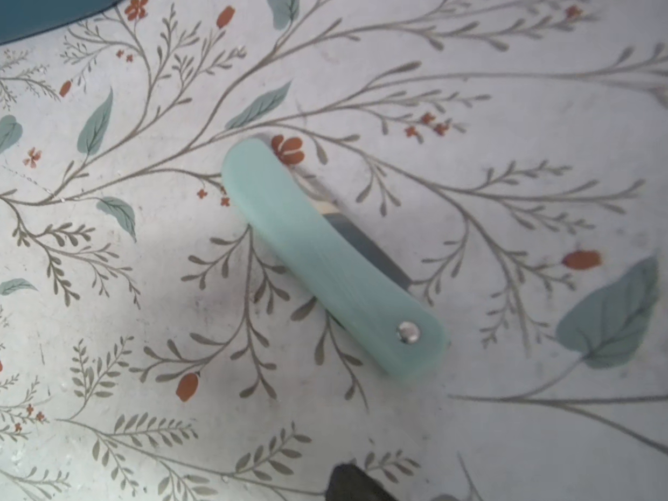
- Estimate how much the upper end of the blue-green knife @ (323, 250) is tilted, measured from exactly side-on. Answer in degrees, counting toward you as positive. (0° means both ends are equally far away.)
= -7
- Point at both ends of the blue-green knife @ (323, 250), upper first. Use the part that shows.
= (229, 151) and (435, 367)
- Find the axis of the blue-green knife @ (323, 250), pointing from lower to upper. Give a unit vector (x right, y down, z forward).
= [-0.68, -0.73, 0.09]
